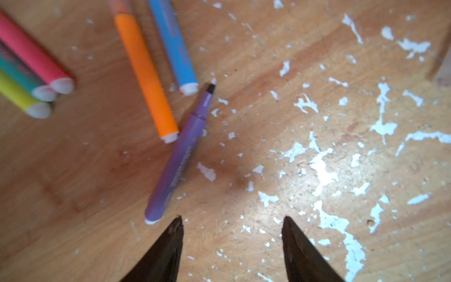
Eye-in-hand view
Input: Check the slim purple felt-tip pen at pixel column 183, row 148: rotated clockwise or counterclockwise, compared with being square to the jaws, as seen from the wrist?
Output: Clockwise.
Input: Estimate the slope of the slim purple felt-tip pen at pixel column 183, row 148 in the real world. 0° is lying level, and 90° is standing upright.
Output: 2 degrees.
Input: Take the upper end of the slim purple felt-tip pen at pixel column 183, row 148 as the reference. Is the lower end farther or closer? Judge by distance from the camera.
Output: Farther.
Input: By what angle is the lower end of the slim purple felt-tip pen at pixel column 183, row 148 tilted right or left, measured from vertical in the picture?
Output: Left by 25 degrees.
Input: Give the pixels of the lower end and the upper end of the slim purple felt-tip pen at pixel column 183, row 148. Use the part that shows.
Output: column 148, row 224 and column 213, row 84
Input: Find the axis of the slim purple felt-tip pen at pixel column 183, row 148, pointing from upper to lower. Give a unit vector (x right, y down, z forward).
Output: x=-0.47, y=0.87, z=0.15
